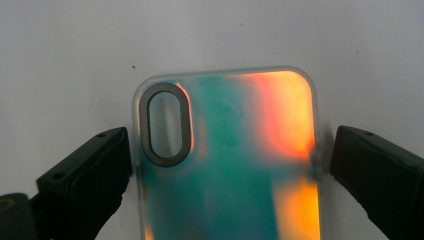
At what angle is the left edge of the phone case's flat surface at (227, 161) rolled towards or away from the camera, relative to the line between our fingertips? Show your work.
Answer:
Normal (right, down, forward): [0.01, 0.01, -1.00]
Line between the fingertips: [1.00, 0.01, 0.01]
Result: 0°.
